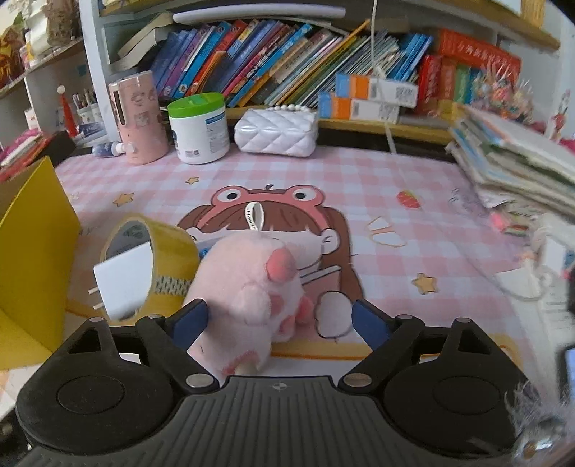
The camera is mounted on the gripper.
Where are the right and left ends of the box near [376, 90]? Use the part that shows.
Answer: [417, 97] and [335, 85]
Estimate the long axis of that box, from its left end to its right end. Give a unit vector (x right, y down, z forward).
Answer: [0.99, 0.09, -0.10]
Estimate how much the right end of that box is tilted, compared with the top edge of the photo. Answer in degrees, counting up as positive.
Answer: -9
